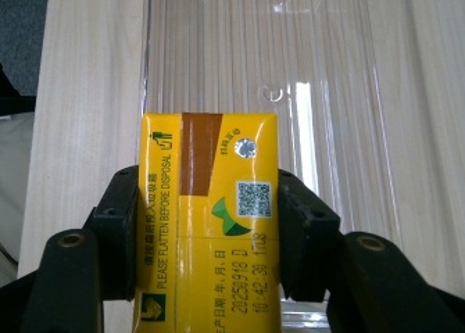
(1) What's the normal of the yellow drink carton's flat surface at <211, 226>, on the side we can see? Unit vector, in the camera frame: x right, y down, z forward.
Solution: x=0.15, y=-0.22, z=-0.96
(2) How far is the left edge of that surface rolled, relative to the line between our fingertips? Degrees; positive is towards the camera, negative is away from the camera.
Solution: -3
